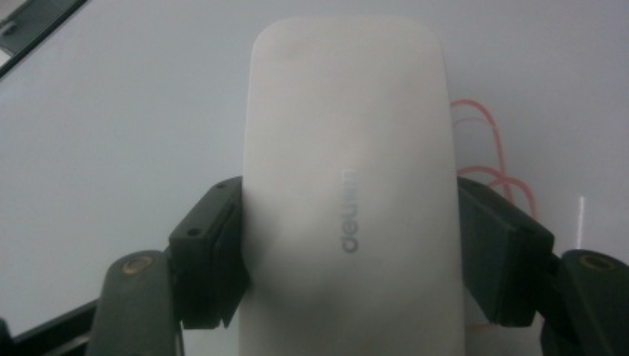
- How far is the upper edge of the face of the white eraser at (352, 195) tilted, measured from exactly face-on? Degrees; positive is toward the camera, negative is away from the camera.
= -6
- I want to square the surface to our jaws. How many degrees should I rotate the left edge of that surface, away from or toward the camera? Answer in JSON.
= {"turn": "toward", "degrees": 2}
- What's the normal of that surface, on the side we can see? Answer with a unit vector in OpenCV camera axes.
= x=-0.04, y=-0.15, z=-0.99
